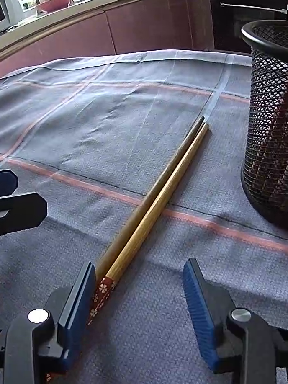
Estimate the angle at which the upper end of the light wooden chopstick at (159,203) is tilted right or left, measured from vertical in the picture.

32° right.

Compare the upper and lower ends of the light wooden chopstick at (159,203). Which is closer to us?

Lower.

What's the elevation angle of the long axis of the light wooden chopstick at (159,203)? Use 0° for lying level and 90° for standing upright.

1°.

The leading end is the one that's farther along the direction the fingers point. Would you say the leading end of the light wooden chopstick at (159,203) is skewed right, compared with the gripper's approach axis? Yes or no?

Yes.

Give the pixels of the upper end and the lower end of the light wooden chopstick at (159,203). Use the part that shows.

(208,124) and (109,282)

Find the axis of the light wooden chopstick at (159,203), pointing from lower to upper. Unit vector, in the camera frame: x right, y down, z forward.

x=0.48, y=-0.69, z=0.54

